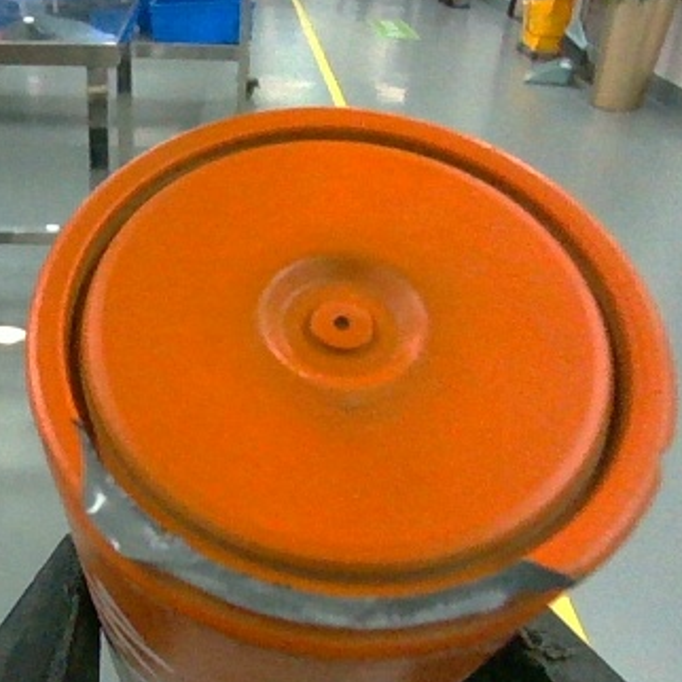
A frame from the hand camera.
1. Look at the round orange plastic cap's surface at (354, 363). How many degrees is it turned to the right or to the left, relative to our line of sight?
11 degrees right
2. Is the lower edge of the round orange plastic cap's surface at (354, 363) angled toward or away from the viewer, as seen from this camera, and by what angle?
17 degrees toward
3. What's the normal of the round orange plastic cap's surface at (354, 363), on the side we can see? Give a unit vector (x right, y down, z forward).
[0.17, -0.31, -0.94]
